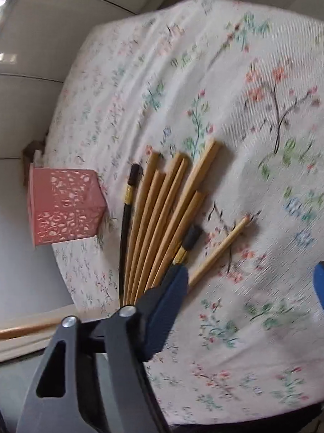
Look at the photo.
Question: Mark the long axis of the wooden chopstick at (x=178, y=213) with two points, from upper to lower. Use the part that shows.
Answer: (x=215, y=140) and (x=146, y=289)

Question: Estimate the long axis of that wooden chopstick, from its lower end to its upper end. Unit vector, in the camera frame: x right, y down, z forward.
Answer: x=0.33, y=-0.78, z=-0.53

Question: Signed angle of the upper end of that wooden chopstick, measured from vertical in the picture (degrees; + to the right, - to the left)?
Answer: 25

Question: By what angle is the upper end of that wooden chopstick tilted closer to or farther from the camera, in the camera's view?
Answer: 35° closer

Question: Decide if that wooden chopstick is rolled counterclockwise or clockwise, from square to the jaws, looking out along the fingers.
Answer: CW

